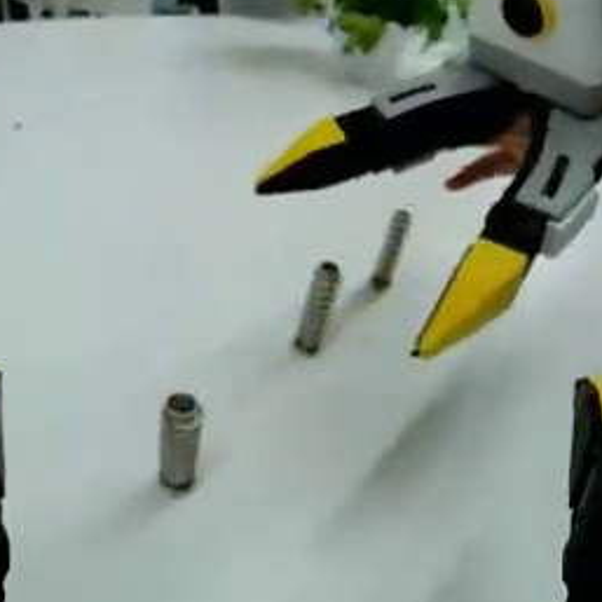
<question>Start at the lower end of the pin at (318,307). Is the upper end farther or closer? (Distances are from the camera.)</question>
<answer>Closer</answer>
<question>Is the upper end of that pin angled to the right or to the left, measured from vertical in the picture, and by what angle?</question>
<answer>17 degrees to the right</answer>
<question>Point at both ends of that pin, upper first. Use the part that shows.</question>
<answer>(331,263) and (303,352)</answer>
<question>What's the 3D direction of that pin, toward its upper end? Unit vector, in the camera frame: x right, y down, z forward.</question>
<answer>(0.21, -0.76, -0.62)</answer>
